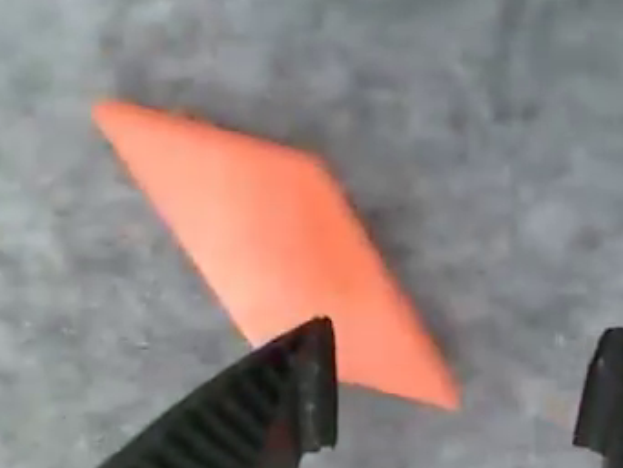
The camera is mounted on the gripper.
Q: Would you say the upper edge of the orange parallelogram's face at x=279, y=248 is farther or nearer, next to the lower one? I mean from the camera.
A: Nearer.
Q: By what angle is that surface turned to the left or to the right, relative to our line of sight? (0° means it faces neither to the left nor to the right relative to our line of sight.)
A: 9° to the left.
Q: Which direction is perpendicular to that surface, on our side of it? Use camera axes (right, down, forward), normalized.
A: x=-0.11, y=0.37, z=-0.92
